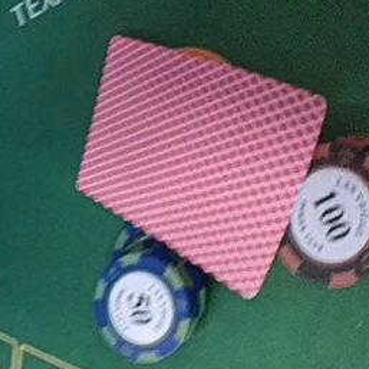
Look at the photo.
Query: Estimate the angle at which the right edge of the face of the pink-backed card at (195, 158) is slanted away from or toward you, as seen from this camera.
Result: 32 degrees toward me
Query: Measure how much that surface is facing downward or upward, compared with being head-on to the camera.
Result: 2 degrees upward
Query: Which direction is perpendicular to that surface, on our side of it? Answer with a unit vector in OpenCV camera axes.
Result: [-0.55, 0.00, -0.84]
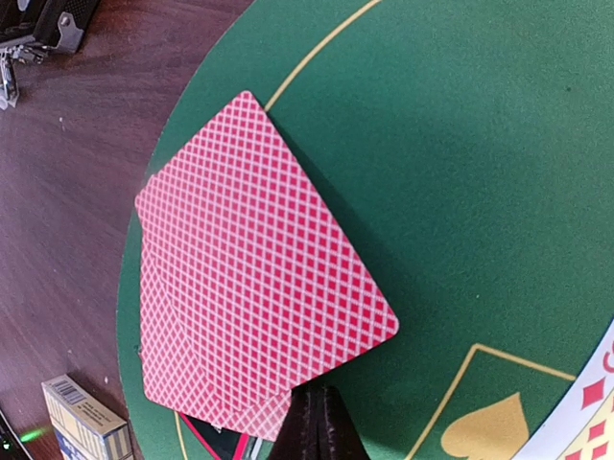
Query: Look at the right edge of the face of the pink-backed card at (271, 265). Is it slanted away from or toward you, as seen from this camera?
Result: toward me
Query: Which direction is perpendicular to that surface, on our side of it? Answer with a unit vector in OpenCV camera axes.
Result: [-0.36, -0.11, -0.93]
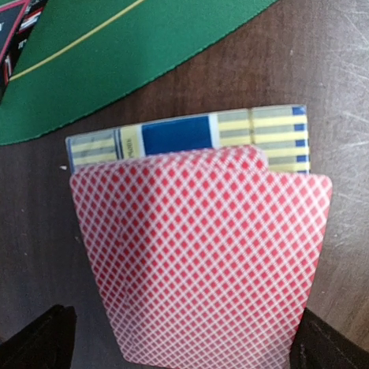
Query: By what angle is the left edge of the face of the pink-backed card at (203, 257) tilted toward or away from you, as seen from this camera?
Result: 11 degrees away from me
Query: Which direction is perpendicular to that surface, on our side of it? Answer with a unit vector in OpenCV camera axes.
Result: [-0.23, 0.24, -0.94]
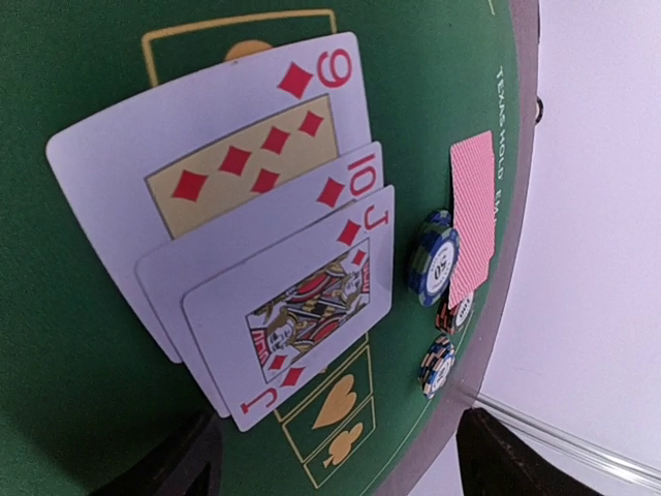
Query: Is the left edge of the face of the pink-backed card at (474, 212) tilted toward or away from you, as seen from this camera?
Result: toward me
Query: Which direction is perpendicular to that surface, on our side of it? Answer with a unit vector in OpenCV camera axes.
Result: [0.71, 0.16, -0.69]
